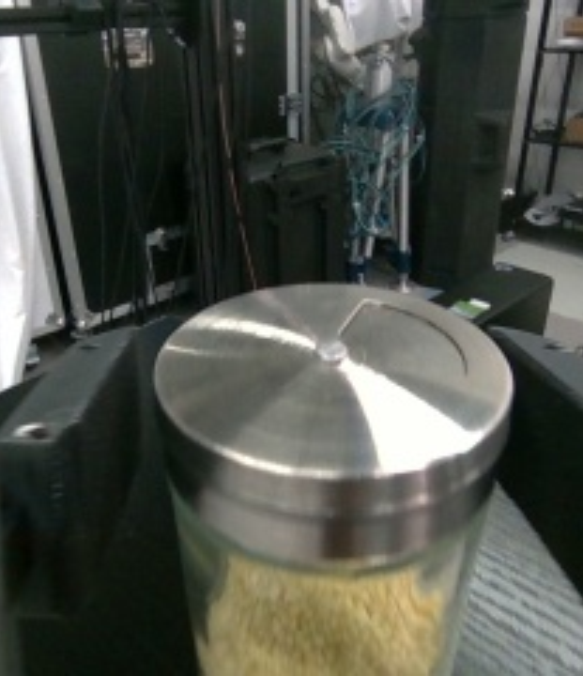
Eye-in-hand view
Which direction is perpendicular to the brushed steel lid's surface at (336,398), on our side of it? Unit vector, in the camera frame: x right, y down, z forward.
[0.00, -0.84, -0.54]
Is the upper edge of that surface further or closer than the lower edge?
Further.
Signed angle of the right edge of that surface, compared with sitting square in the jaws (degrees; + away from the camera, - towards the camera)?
-2
